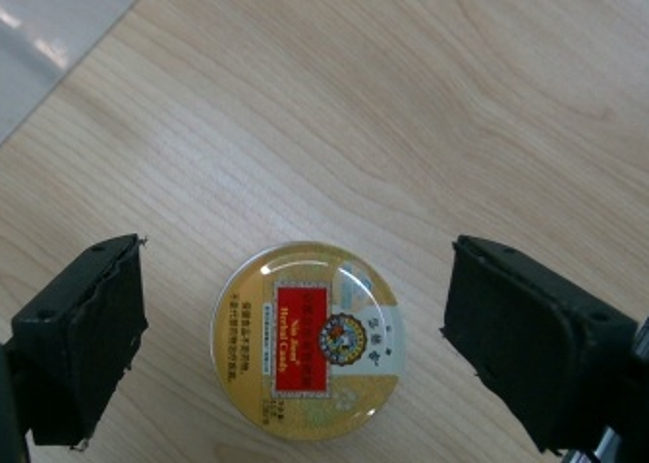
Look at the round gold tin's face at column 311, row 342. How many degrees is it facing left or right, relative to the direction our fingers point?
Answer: Right by 4°
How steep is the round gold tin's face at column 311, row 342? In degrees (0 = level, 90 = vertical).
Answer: 1°
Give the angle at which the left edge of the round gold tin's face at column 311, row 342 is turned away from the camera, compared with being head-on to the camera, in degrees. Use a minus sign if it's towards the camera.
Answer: -11
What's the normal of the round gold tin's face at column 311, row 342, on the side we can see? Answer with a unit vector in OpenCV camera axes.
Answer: [0.22, -0.14, -0.97]
